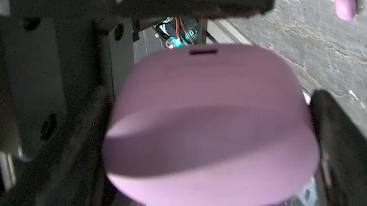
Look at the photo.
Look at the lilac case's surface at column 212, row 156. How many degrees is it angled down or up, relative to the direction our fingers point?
14 degrees up
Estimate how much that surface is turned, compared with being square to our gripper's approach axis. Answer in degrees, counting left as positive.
5
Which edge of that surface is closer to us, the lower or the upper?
upper
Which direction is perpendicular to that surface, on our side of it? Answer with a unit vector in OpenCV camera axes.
[-0.14, 0.64, -0.75]
